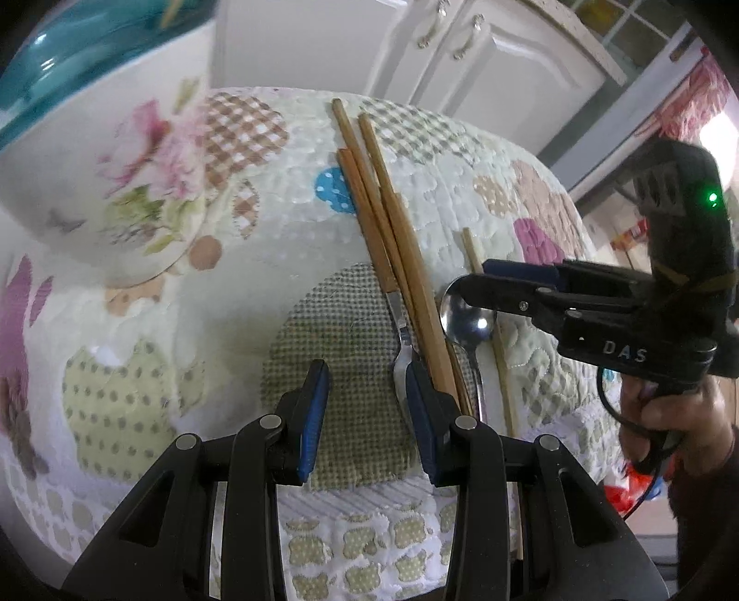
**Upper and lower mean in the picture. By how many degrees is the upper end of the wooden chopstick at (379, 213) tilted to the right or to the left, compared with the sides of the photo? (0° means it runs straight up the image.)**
To the left by 20°

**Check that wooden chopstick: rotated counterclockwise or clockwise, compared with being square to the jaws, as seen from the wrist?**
Counterclockwise

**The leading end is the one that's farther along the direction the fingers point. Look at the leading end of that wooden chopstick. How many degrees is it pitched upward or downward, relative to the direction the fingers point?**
Upward by 57°

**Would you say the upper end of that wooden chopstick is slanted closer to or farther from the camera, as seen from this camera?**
Farther from the camera

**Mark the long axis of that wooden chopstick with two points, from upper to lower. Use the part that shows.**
(334, 98) and (418, 331)

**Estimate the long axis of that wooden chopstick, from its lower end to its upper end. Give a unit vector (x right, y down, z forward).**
[-0.26, -0.92, 0.29]

